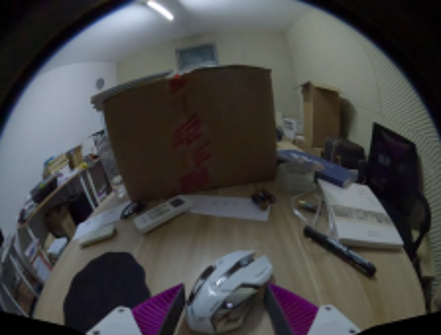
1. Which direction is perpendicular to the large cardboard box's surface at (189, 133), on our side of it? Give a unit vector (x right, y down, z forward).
(0.11, 0.32, -0.94)
